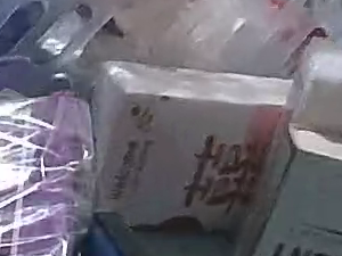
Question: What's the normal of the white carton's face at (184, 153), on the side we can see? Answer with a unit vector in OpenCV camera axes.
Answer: x=0.23, y=0.50, z=-0.83

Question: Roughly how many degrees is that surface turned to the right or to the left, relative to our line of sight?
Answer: right by 17 degrees

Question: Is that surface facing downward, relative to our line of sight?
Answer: yes

